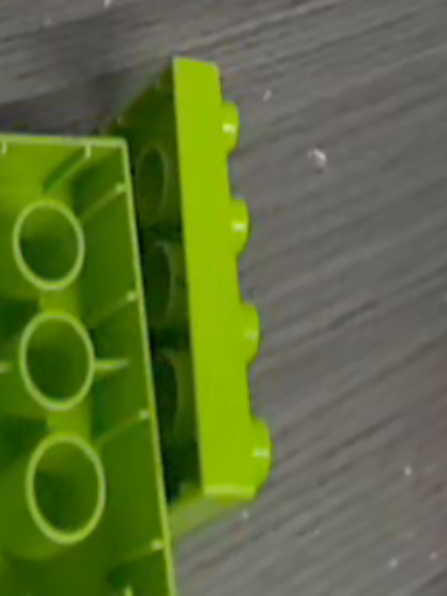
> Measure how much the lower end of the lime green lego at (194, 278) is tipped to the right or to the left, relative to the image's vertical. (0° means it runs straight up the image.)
6 degrees to the right
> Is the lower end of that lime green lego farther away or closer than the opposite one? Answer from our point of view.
Closer
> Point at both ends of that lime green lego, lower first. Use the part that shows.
(221, 528) and (171, 59)
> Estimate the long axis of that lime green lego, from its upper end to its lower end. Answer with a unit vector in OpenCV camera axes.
x=0.12, y=0.97, z=-0.23
